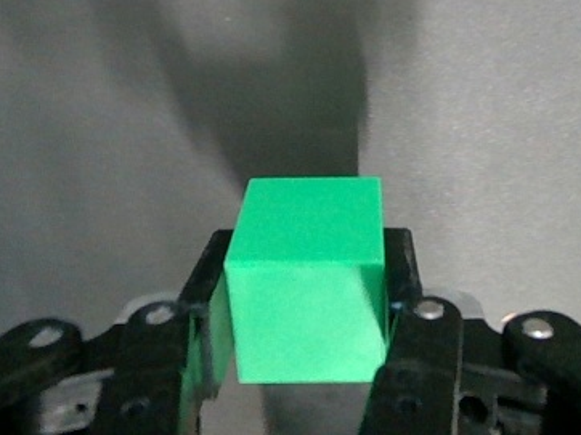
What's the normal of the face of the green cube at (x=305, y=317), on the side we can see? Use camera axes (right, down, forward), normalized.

x=-0.10, y=0.48, z=-0.87

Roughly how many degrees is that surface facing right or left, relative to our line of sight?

Left by 6°.

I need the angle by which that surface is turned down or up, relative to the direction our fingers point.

Down by 9°.

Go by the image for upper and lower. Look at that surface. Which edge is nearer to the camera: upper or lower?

The upper edge.

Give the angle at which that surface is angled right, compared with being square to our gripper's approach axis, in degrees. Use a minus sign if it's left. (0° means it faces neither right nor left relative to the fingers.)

-1

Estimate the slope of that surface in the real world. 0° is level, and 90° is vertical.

11°.

